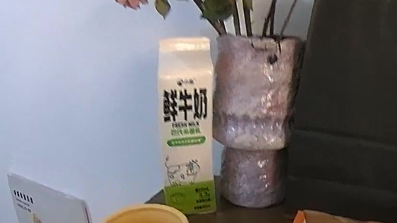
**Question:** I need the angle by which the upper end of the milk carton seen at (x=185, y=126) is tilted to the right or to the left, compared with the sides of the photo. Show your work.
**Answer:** Ends: upper (x=187, y=37); lower (x=192, y=214)
Result: 2 deg left

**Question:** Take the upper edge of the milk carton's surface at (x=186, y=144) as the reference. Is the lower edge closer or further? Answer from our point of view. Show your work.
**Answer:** Normal (right, down, forward): x=0.12, y=0.22, z=-0.97
Result: further

